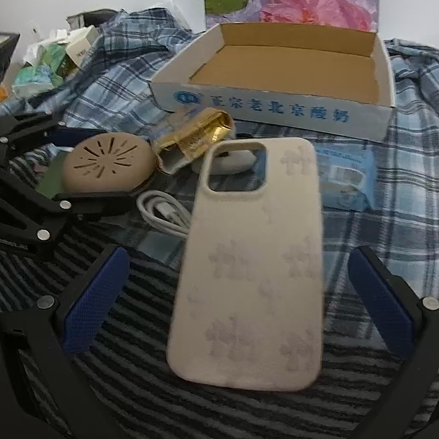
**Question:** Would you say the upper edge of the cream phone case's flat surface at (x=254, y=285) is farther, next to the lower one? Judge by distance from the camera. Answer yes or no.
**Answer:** yes

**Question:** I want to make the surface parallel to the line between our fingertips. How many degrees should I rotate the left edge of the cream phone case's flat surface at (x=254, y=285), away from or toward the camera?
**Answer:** turn it 10 degrees toward the camera

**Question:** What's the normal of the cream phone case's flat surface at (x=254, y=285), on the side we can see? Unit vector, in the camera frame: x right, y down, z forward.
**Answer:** [-0.22, -0.43, -0.87]

